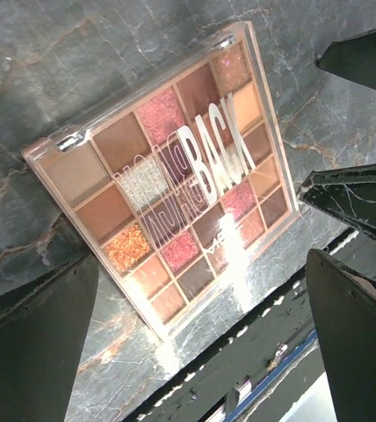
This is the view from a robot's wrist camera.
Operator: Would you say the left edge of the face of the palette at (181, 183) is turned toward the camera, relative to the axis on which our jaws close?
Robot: yep
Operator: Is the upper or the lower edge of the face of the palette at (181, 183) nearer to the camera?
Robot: upper
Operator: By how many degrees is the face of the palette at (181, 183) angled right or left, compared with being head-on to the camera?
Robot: right by 36 degrees
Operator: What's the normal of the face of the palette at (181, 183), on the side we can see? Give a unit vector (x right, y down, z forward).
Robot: [0.58, 0.31, -0.76]
